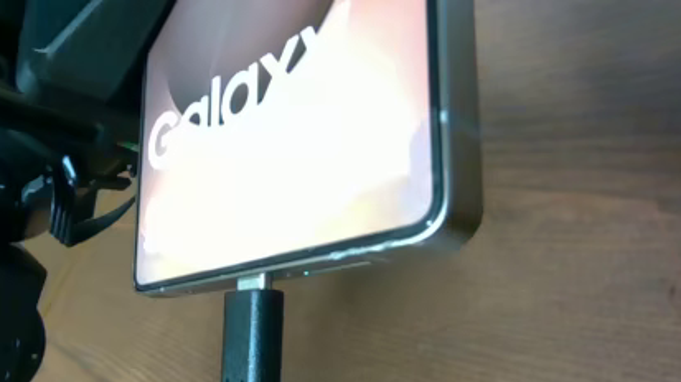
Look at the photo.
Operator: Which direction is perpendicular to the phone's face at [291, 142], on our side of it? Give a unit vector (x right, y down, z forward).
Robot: x=-0.65, y=-0.21, z=-0.73
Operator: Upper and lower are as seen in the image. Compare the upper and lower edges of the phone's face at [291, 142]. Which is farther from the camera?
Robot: Upper
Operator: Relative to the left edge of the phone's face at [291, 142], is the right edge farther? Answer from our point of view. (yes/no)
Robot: No
